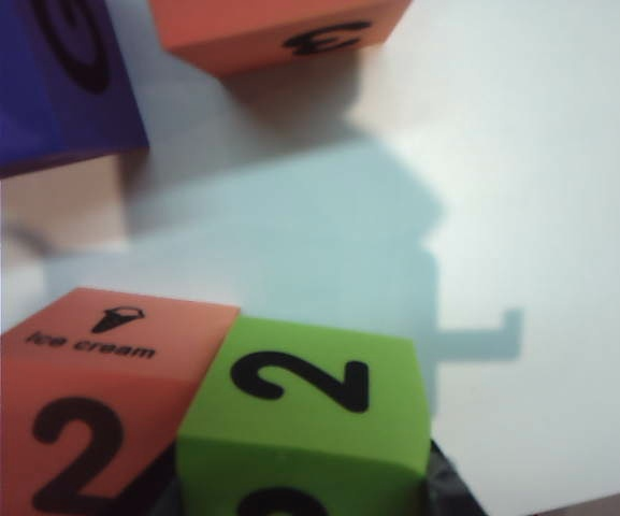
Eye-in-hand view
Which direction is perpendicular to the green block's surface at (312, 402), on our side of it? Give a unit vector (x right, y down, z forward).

x=0.12, y=-0.96, z=-0.26

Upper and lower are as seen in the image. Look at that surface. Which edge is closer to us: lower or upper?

the lower edge

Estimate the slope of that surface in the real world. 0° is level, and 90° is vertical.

89°

